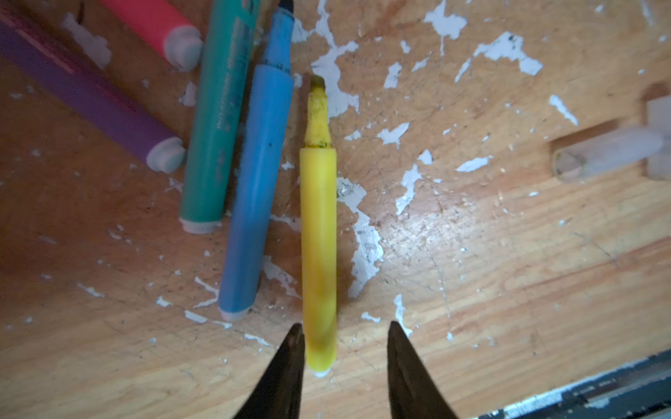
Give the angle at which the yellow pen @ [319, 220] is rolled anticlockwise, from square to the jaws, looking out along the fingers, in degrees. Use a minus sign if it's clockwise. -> 0
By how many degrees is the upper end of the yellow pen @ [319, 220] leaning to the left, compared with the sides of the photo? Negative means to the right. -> 1
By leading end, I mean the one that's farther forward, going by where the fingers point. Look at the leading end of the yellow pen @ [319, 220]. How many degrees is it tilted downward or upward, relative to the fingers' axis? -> 73° up.
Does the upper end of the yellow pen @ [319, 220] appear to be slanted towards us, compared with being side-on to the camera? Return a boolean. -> True
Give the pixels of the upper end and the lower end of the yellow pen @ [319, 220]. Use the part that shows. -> [317, 75] and [320, 377]
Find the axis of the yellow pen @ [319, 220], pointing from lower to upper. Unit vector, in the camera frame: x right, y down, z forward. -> [0.00, -0.98, -0.20]
